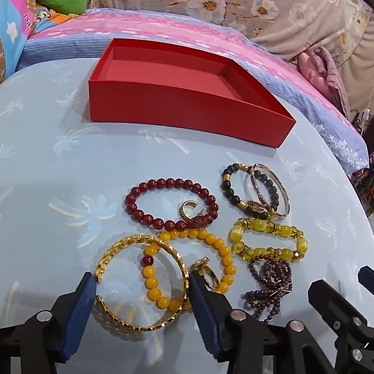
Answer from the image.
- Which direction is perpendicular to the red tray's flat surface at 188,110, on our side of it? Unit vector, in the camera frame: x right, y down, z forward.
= (0.13, 0.80, -0.58)
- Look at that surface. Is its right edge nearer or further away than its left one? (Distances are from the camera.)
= Further away.
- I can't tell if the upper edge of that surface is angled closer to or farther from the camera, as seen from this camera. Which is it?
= Closer to the camera.
